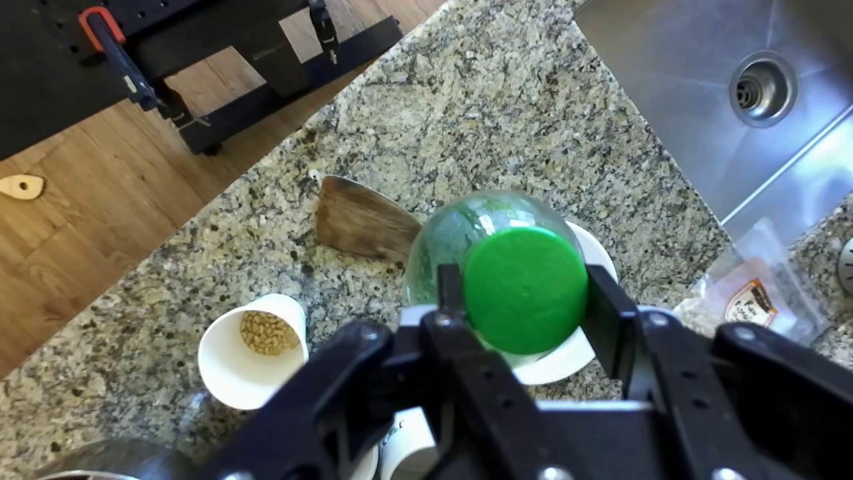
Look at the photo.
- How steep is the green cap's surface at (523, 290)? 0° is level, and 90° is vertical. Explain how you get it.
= Normal (right, down, forward): [0.03, 0.02, -1.00]
Up: [0.13, 0.12, -0.98]
Result: 8 degrees
